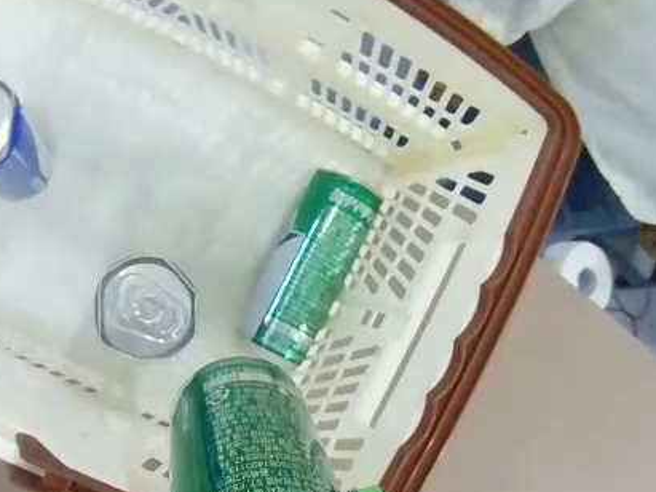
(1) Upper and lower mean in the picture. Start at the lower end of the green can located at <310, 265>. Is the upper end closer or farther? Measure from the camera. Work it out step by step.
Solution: Ends: upper <350, 178>; lower <271, 352>
Axis, lower to upper (right, down, forward): x=0.40, y=-0.89, z=0.22
Result: farther
